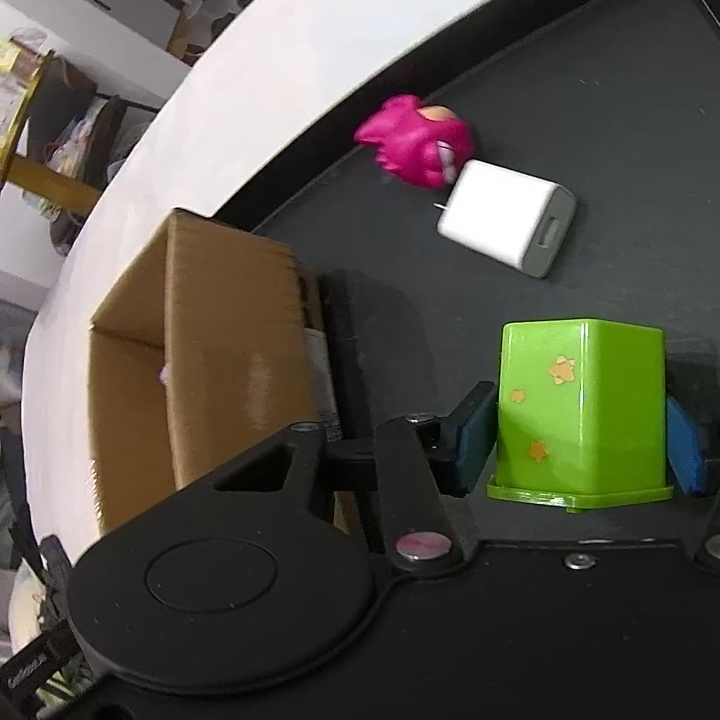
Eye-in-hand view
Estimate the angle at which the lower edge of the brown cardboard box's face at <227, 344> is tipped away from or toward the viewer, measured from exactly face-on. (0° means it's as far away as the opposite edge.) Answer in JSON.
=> {"direction": "toward", "degrees": 23}
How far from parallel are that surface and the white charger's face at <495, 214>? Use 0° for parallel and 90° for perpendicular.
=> 84 deg.
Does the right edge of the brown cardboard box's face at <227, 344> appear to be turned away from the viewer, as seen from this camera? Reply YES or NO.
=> YES
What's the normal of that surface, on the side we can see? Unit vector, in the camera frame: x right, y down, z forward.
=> (0.58, -0.36, -0.73)
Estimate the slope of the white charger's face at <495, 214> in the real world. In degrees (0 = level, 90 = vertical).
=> 3 deg.
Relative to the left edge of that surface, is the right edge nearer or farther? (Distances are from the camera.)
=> Nearer.
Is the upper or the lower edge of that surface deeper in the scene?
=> Upper.
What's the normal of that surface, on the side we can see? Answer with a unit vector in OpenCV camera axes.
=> (-0.73, -0.10, -0.67)
